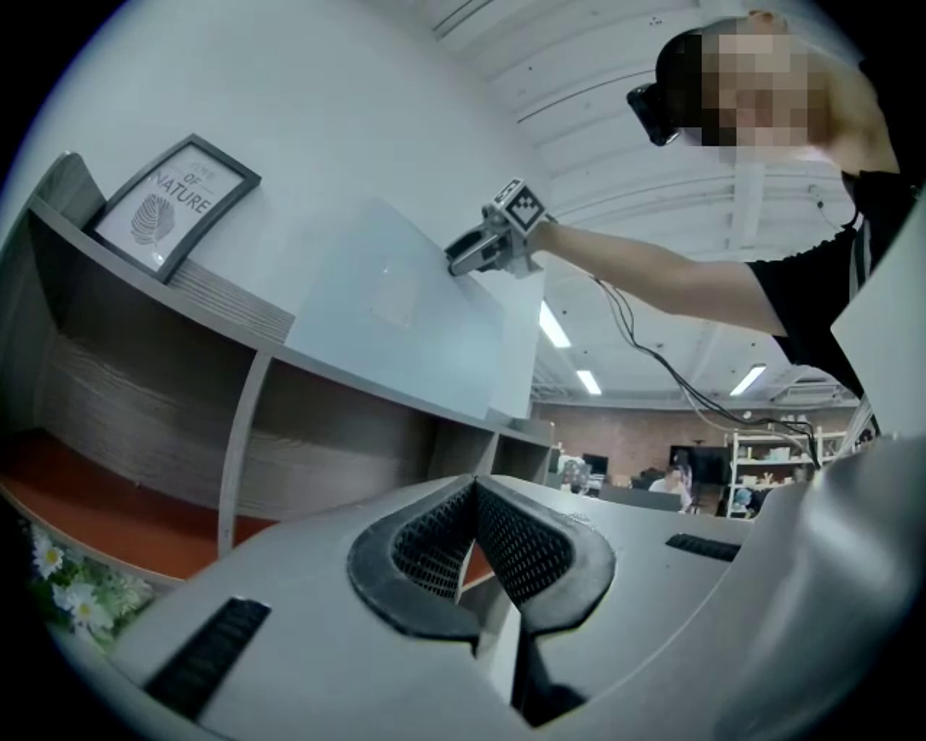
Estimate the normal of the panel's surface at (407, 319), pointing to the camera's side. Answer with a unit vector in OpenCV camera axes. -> (0.69, -0.02, -0.72)
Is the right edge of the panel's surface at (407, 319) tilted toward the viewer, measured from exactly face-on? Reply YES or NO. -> NO
